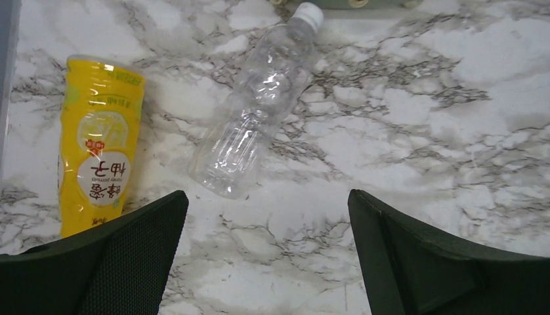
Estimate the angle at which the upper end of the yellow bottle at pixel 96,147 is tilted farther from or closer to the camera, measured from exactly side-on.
8° closer
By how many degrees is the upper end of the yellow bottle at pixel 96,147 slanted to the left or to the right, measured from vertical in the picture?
4° right
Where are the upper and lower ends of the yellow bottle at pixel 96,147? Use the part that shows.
103,59 and 89,235
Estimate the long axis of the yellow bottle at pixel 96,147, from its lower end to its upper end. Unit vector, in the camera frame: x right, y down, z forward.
(0.14, -0.99, -0.09)
